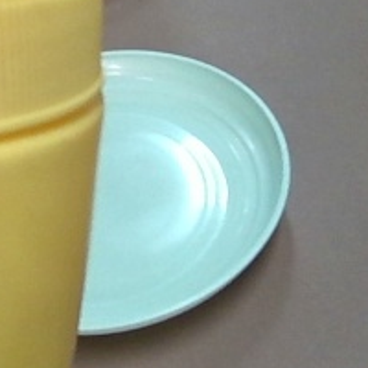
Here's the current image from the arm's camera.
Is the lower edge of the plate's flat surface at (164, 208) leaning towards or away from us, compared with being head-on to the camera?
towards us
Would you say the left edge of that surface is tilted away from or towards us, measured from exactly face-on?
away from us
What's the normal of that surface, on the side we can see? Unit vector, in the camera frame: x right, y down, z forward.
x=-0.11, y=-0.66, z=-0.74
